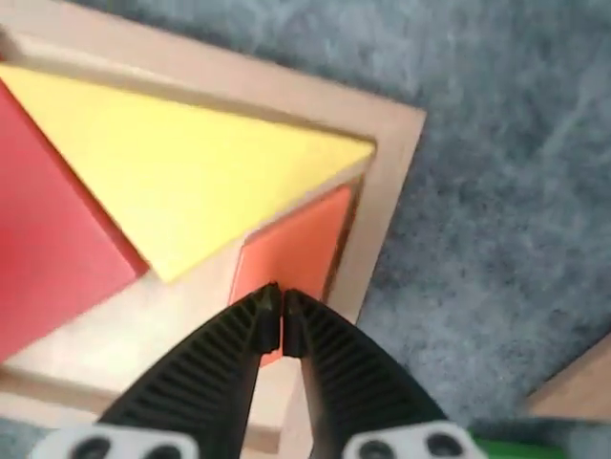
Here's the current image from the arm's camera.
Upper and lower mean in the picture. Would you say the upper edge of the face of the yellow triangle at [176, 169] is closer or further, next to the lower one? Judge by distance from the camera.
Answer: Closer.
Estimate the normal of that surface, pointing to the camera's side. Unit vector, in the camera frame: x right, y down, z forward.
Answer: [-0.04, 0.29, -0.96]
